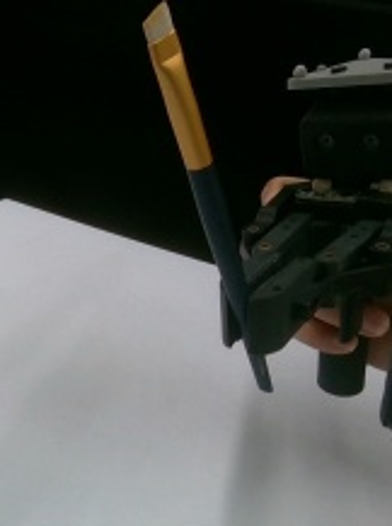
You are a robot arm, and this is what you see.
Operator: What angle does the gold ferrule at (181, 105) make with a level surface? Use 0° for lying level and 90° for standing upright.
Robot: 57°.
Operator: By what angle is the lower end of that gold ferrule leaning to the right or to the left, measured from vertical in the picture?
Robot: 17° right.
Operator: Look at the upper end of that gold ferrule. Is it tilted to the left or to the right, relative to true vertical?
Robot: Left.
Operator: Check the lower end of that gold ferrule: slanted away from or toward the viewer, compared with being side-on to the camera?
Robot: Away.
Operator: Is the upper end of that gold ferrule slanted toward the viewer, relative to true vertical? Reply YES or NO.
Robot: YES
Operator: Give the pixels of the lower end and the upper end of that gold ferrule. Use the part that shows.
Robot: (201, 168) and (161, 37)
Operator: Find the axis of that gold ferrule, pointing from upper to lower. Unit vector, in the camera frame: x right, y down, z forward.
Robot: [0.27, 0.79, 0.55]
